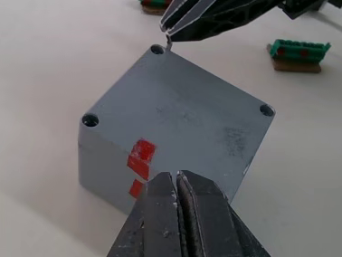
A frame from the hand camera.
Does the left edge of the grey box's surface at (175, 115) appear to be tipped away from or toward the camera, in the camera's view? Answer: toward
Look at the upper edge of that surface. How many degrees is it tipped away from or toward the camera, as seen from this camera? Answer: 39 deg away
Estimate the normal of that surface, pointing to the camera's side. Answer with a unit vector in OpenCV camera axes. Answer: x=0.24, y=-0.58, z=-0.78
